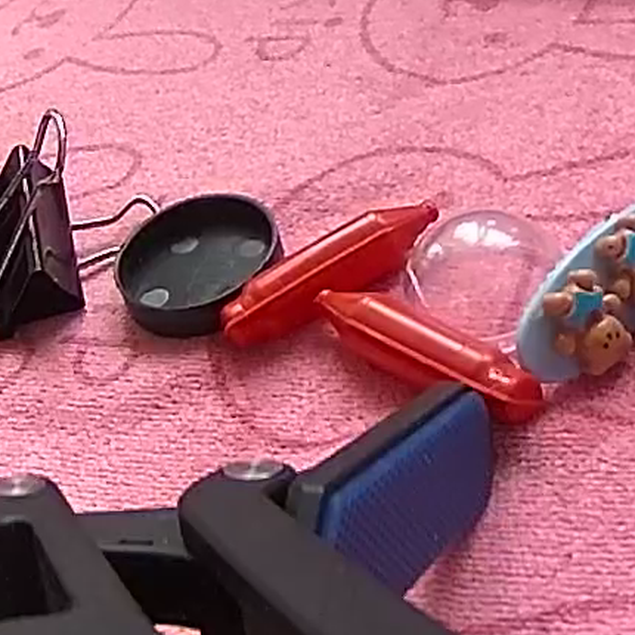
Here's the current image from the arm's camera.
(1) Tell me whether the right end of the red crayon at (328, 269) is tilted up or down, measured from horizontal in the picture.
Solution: up
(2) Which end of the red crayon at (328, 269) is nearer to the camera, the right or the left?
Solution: the left end
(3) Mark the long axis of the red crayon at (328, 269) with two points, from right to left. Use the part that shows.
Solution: (436, 209) and (221, 330)
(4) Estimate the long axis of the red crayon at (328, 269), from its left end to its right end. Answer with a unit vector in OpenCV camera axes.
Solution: [0.84, -0.48, 0.25]
